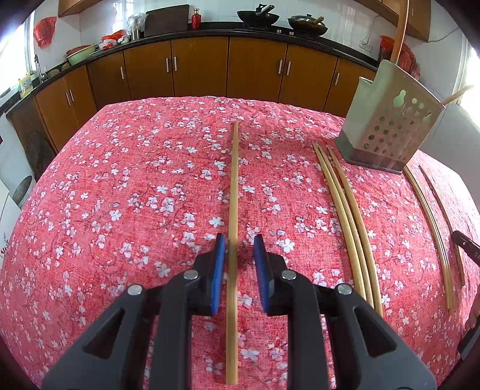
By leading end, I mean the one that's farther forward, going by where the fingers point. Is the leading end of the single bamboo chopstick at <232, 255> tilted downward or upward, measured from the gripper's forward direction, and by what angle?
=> 36 degrees upward
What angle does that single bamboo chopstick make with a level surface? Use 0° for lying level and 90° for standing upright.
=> 1 degree
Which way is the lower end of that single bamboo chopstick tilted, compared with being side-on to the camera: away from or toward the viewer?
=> toward the viewer
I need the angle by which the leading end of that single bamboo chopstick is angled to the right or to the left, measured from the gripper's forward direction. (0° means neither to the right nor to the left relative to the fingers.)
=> 0 degrees
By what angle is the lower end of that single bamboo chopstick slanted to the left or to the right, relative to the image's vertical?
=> 1 degree to the left
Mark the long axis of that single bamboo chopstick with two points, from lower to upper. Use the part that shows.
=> <231, 385> and <236, 121>
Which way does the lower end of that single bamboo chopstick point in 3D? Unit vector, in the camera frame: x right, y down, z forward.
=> (0.00, 0.77, -0.63)
